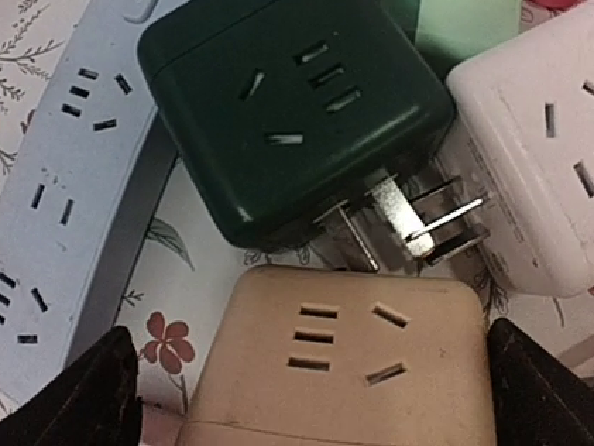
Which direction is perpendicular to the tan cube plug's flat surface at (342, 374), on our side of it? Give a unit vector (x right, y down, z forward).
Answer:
x=-0.05, y=-0.74, z=-0.67
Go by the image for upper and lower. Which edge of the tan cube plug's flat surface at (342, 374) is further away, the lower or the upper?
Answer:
The upper edge
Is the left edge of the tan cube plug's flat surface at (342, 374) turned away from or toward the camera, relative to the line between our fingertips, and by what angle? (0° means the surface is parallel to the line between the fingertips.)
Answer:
Away from the camera by 1 degree
